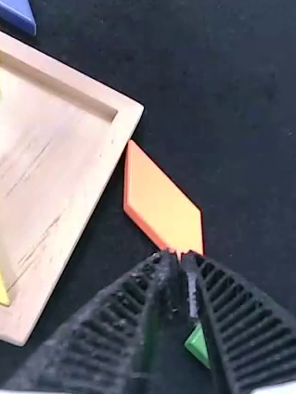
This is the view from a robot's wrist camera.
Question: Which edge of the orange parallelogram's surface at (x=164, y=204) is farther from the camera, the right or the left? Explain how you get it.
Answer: Normal (right, down, forward): (0.40, -0.50, -0.77)
Result: The right edge

